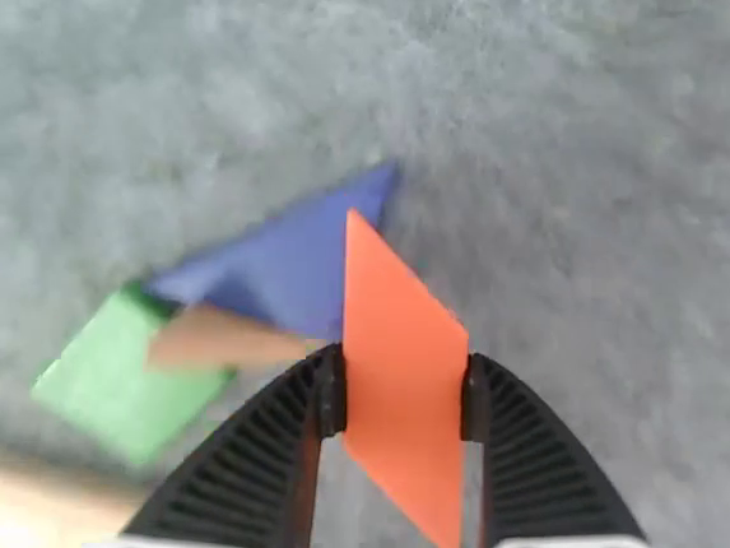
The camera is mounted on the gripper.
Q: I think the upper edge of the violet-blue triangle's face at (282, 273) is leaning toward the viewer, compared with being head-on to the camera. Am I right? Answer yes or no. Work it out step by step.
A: Normal (right, down, forward): (-0.05, 0.16, -0.99)
Result: Yes
